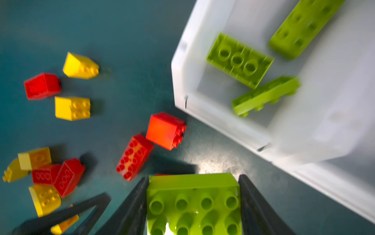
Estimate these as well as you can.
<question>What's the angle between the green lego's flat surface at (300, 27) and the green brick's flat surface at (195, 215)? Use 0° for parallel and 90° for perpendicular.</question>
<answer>22°</answer>
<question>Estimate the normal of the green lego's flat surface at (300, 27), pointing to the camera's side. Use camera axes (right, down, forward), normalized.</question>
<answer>x=-0.32, y=0.15, z=-0.94</answer>
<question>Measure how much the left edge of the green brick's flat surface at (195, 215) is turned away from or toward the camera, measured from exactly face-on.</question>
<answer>6° toward the camera</answer>
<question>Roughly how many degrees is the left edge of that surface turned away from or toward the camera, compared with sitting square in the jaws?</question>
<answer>2° toward the camera</answer>
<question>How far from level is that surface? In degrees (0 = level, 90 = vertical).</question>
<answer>21°</answer>
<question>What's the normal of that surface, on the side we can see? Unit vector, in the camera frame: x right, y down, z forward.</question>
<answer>x=0.04, y=0.01, z=-1.00</answer>
